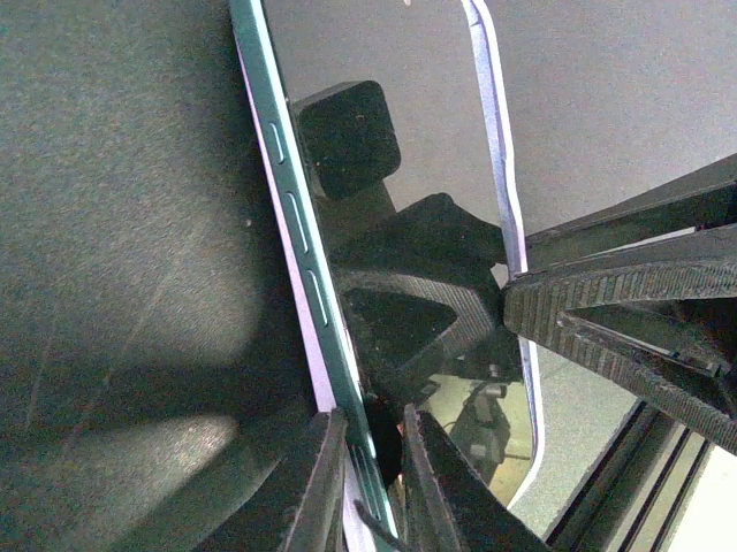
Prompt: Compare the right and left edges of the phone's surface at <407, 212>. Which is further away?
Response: the right edge

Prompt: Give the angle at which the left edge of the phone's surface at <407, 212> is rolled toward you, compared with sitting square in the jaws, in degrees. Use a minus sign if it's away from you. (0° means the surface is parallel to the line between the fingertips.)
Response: 40

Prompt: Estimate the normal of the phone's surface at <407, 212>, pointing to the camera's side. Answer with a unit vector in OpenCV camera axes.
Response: (0.62, -0.06, -0.78)

